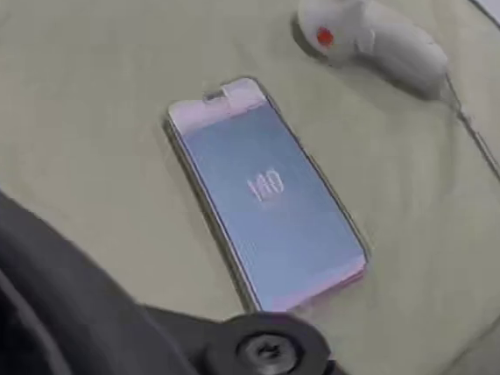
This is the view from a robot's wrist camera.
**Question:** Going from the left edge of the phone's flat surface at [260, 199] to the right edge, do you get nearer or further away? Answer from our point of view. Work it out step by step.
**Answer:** Normal (right, down, forward): [0.24, -0.52, -0.82]
Result: Further away.

